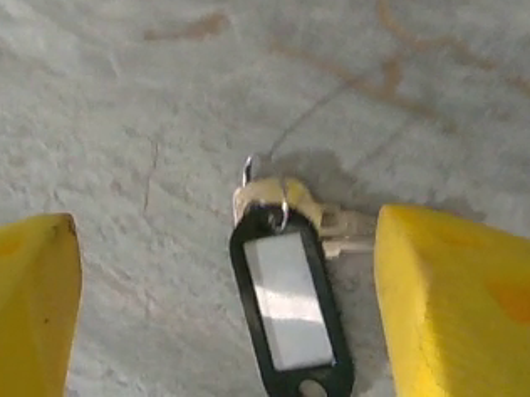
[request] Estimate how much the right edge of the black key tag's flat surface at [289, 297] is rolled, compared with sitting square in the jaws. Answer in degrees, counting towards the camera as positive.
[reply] 19
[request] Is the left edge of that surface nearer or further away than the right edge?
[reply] Further away
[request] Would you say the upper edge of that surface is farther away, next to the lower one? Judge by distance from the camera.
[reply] No
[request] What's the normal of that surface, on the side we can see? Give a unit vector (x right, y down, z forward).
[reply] (-0.27, 0.22, -0.94)
